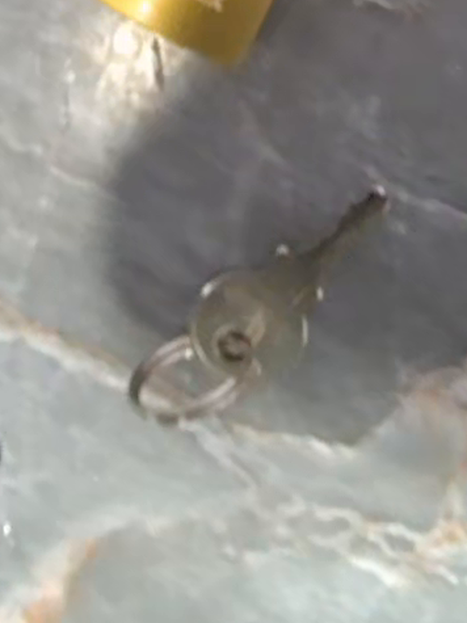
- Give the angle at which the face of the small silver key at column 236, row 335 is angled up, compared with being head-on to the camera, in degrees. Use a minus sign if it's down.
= -33
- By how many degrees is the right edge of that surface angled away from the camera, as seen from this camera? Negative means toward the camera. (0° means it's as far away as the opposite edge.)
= -14
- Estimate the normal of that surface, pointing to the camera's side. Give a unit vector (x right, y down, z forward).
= x=-0.21, y=0.51, z=-0.83
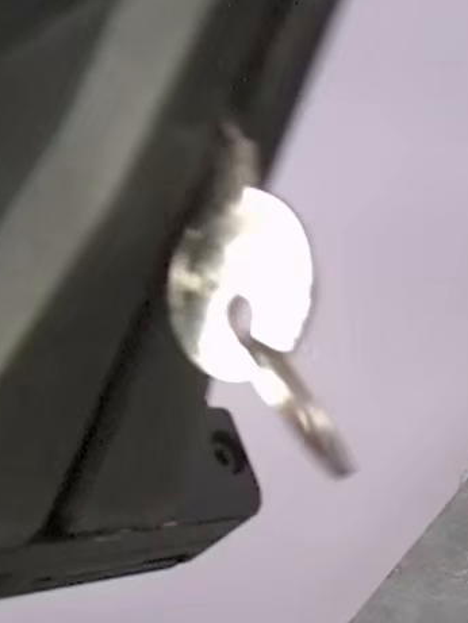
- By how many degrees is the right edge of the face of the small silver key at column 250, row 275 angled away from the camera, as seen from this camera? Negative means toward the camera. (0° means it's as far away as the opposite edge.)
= -32
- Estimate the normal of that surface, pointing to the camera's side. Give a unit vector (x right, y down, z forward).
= x=-0.55, y=-0.07, z=-0.83
